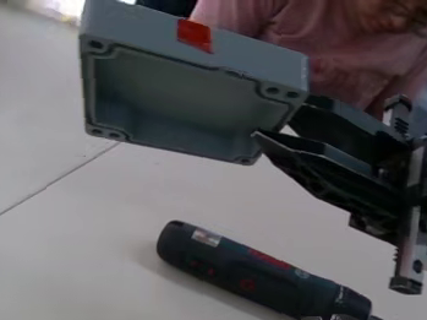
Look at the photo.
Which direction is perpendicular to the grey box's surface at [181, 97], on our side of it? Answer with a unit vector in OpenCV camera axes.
[-0.05, 0.88, -0.47]
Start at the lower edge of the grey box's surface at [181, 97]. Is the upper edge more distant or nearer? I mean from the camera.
nearer
